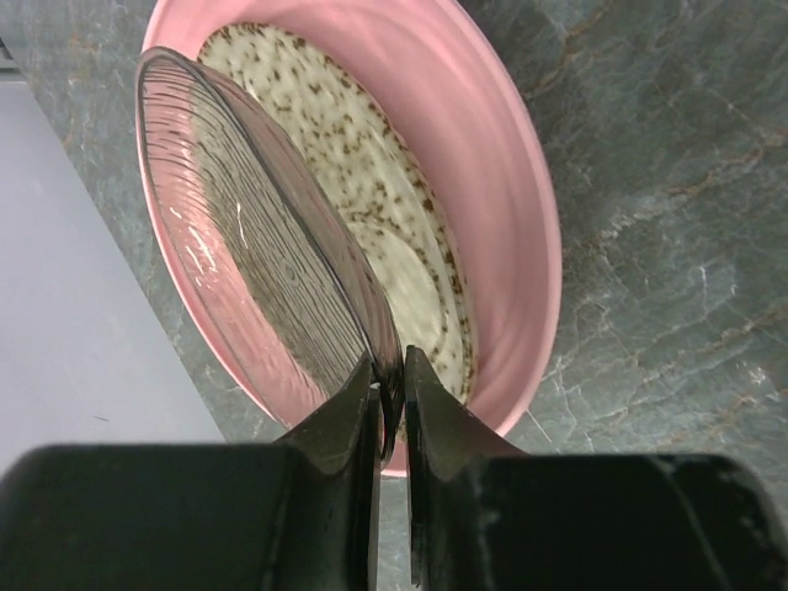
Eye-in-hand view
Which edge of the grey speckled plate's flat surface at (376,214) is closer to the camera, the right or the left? right
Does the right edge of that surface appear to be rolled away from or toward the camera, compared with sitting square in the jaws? toward
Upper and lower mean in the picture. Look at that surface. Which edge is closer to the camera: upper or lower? upper
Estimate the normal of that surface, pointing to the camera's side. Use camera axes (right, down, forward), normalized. [-0.60, 0.38, -0.70]
